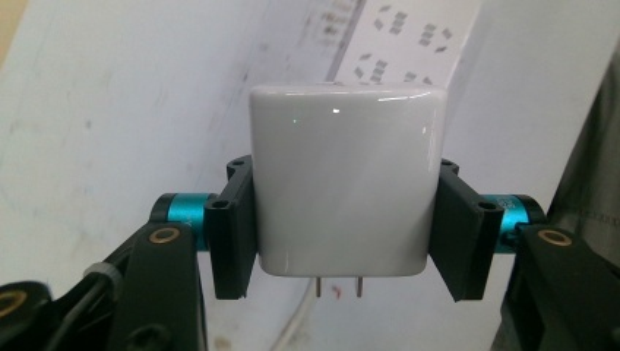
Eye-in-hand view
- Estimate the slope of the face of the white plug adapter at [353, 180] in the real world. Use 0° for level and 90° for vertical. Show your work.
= Normal (right, down, forward): x=-0.02, y=0.29, z=-0.96
Up: x=-0.01, y=0.00, z=-1.00
Result: 17°
